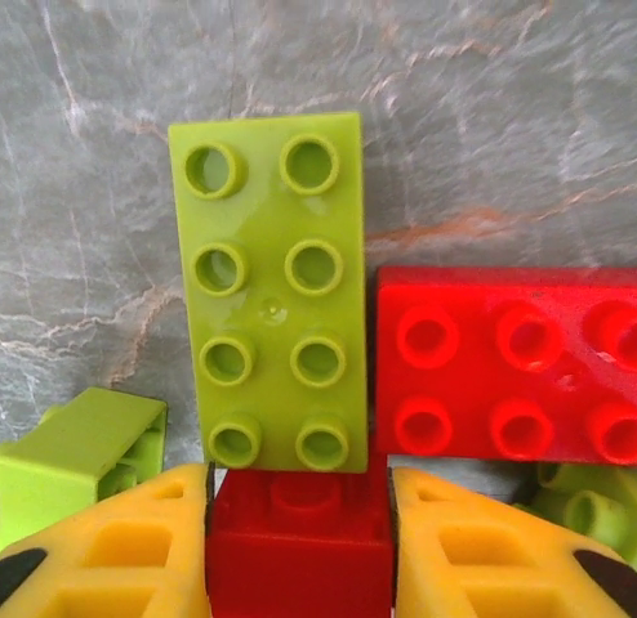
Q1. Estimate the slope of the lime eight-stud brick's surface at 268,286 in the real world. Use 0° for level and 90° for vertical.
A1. 2°

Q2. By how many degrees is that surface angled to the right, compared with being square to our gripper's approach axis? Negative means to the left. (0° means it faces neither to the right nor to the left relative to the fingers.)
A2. -6

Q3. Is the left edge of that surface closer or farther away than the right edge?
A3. farther away

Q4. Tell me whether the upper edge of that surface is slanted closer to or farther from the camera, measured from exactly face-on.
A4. closer to the camera

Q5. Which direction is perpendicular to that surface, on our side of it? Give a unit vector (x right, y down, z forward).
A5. [-0.08, 0.24, -0.97]

